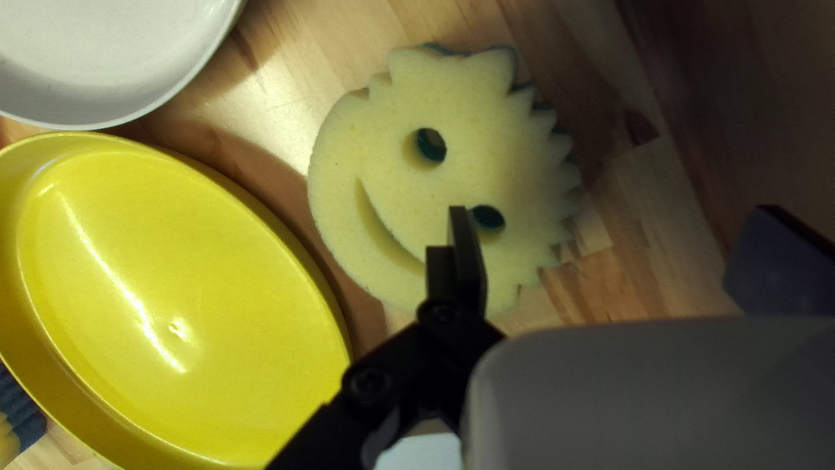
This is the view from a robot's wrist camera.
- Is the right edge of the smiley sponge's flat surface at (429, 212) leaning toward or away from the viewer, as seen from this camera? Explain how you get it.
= Normal (right, down, forward): x=-0.23, y=0.39, z=-0.89
Result: Toward.
